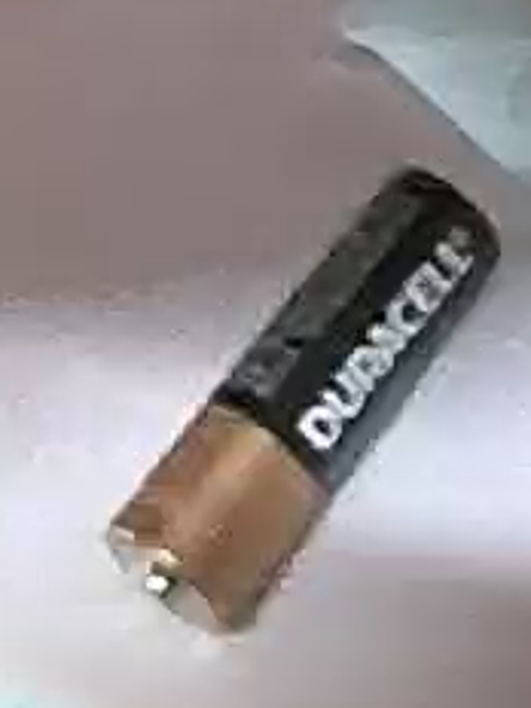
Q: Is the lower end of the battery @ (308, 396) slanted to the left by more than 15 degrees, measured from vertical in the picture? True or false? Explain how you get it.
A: Ends: lower (161, 601); upper (462, 192)
Result: true
